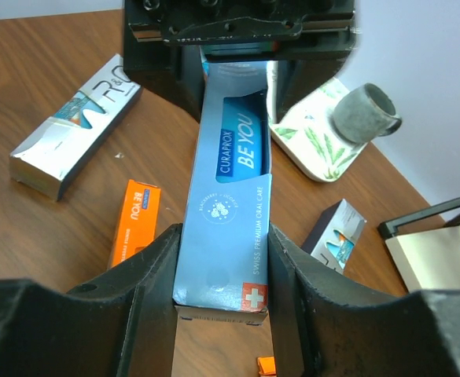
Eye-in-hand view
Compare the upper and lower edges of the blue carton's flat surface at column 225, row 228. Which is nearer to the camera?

lower

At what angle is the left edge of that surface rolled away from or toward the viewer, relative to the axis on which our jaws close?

toward by 1°

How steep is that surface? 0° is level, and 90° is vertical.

26°

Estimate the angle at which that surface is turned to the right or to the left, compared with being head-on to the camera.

right by 1°

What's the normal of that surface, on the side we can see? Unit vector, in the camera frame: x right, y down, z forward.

[0.02, -0.56, -0.83]

